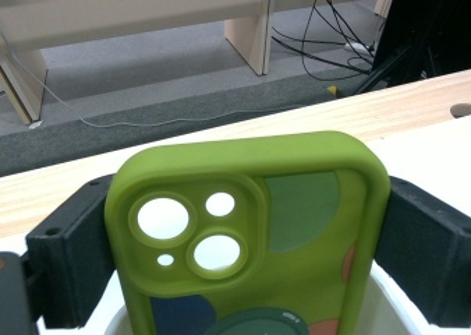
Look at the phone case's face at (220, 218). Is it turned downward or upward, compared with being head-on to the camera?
down
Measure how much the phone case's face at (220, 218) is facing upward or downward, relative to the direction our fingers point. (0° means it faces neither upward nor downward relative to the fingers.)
5° down
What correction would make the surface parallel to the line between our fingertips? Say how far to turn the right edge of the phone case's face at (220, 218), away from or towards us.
turn it 5° towards us
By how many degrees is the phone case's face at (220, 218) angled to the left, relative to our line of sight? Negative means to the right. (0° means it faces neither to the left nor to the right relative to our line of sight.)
-6
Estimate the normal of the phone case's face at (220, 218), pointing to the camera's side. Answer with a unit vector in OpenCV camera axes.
[0.13, 0.38, -0.92]
